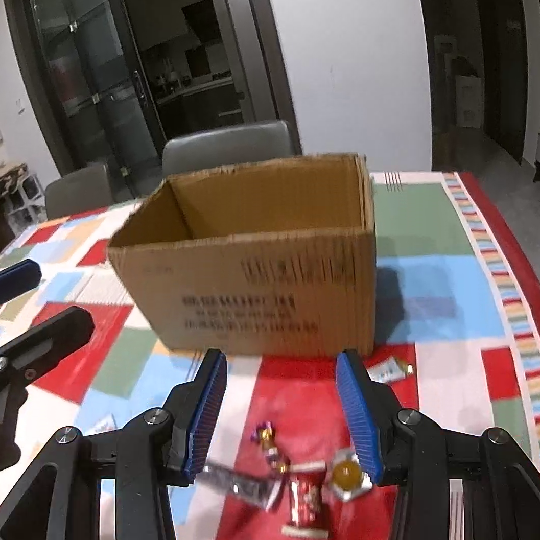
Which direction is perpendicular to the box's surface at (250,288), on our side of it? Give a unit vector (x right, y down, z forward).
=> (-0.20, 0.67, -0.71)
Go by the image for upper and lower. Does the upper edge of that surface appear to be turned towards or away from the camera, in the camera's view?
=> towards
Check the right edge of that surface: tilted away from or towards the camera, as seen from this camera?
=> towards
